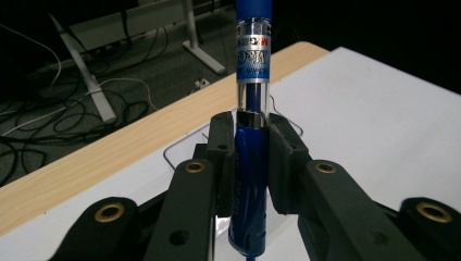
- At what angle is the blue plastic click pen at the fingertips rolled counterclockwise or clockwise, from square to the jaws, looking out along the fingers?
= 1° CW.
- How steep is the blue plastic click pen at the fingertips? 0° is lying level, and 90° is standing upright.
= 45°.
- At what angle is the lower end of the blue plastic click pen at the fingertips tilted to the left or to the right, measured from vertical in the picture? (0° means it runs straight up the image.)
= 1° left.
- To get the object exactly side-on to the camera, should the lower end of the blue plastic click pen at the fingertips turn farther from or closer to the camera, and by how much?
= Turn it 4° closer to the camera.
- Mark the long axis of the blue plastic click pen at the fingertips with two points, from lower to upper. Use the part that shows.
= (249, 259) and (253, 0)
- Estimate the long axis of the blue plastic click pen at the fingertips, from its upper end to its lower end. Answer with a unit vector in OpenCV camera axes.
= (-0.01, 1.00, 0.05)
